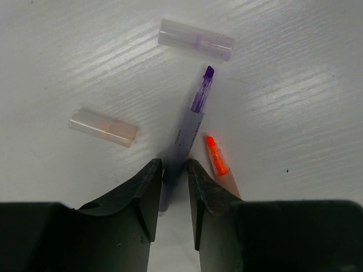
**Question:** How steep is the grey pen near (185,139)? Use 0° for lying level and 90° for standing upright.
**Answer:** 4 degrees

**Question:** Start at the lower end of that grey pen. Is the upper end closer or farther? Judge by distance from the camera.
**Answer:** Closer

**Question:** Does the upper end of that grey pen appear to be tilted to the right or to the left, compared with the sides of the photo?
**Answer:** To the right

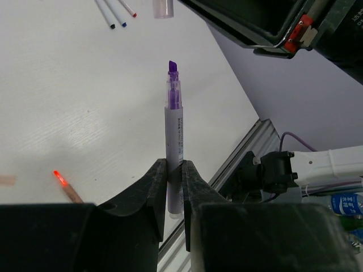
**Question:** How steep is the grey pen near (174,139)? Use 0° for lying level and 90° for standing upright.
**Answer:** 28 degrees

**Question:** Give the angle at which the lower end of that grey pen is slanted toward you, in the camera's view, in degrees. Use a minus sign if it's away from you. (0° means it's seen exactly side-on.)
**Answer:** -20

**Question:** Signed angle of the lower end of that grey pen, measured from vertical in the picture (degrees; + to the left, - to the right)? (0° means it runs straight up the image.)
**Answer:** 0

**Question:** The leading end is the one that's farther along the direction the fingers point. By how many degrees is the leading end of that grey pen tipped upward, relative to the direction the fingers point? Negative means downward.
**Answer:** 57

